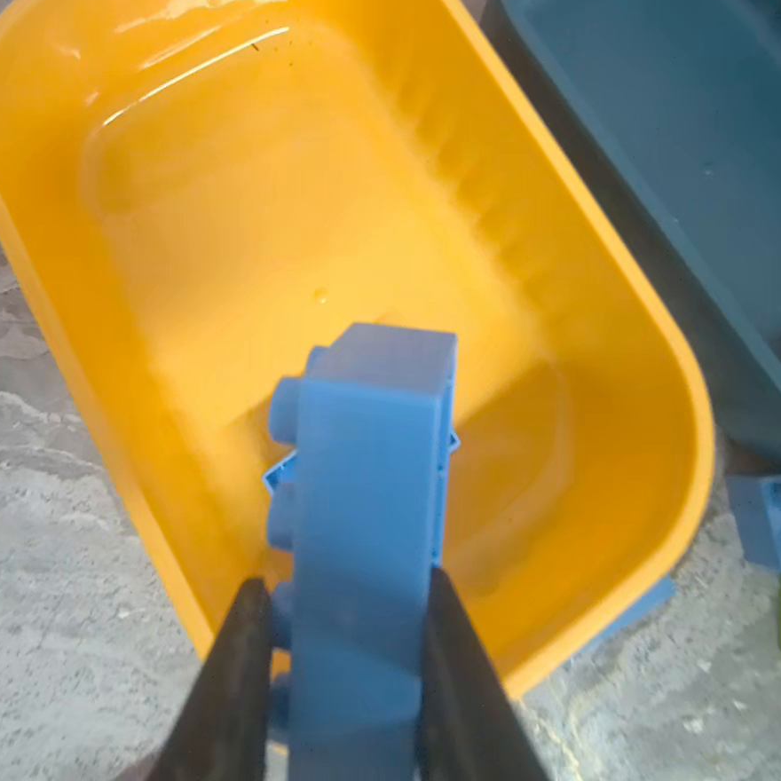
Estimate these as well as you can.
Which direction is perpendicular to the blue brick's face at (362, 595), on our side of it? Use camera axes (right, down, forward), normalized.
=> [-0.14, 0.25, -0.96]
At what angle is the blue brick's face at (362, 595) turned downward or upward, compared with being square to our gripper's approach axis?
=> 23° up.
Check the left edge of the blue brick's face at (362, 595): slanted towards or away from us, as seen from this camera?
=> Away.
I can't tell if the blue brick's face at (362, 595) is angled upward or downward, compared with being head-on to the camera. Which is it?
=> Down.
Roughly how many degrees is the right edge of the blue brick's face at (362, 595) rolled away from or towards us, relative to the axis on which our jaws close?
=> 13° towards.
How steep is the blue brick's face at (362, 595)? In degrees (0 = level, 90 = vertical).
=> 24°.
